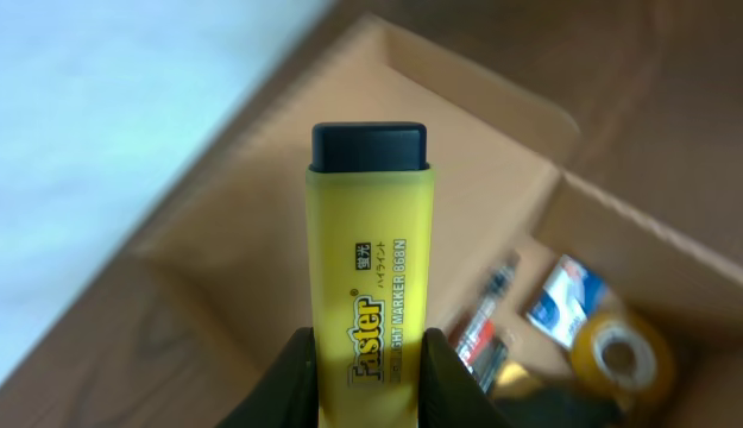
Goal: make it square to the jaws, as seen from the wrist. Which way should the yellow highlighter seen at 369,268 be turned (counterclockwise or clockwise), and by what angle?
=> 0°
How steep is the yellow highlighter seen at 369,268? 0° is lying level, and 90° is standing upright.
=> 38°
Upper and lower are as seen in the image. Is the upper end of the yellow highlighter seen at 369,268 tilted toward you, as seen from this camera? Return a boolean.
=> true
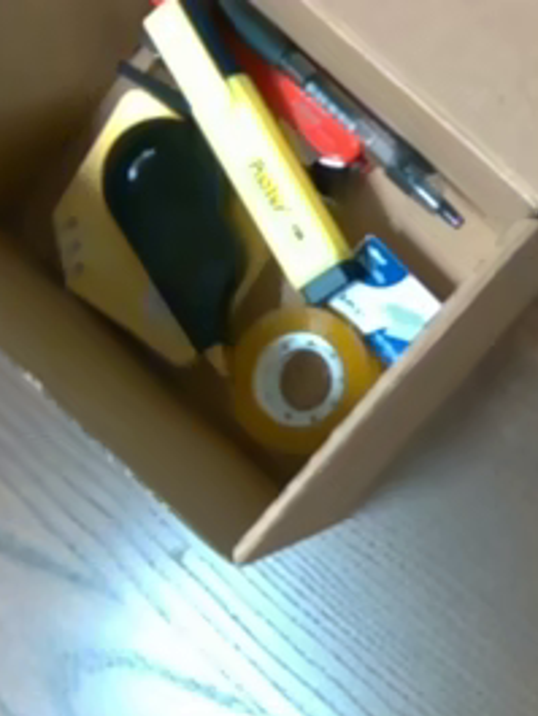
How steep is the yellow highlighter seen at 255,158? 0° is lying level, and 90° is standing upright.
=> 5°
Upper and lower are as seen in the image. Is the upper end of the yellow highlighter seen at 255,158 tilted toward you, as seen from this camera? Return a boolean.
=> false
